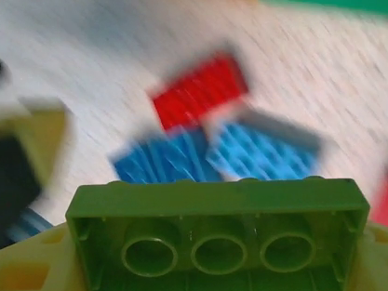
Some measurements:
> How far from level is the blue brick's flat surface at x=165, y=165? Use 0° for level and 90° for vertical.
2 degrees
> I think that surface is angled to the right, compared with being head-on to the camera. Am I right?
no
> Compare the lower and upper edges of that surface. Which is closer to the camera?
upper
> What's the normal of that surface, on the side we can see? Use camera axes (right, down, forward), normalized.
x=-0.47, y=0.19, z=-0.86
